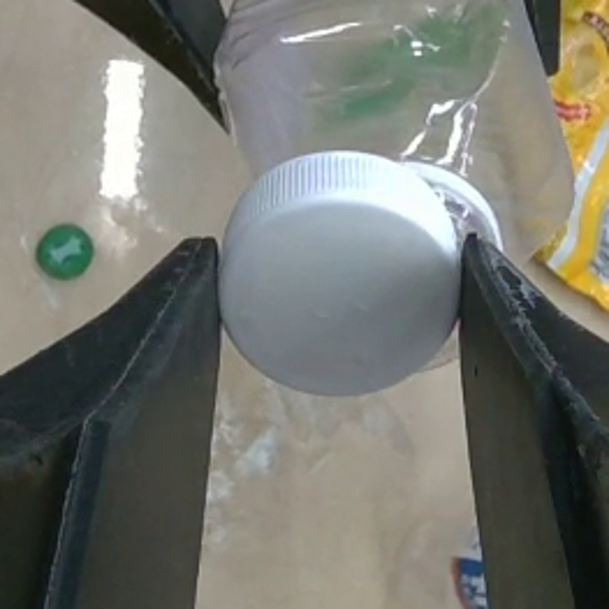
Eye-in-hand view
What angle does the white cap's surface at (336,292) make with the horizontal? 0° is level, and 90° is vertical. 46°
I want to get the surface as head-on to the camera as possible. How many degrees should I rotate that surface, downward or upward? turn it 32° up
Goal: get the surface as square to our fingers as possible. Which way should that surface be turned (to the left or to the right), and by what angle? turn it 1° left
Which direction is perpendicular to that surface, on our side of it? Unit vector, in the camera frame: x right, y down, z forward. [-0.02, 0.54, -0.84]
